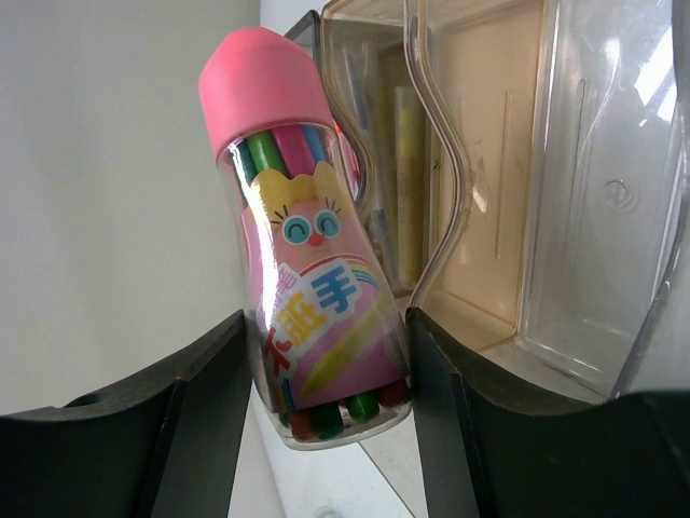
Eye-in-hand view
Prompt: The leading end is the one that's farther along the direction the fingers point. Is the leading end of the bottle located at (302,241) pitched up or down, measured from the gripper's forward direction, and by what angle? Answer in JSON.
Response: {"direction": "up", "degrees": 28}

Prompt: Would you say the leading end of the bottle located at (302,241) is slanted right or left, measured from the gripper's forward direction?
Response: Left

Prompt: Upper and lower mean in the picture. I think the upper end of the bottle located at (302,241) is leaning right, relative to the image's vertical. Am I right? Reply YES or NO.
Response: NO

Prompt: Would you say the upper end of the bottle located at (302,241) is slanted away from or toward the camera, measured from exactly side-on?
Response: Away

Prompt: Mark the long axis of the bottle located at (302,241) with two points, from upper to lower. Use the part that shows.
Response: (245,28) and (355,441)

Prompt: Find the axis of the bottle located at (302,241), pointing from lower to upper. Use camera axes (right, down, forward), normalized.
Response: (-0.27, -0.94, 0.21)

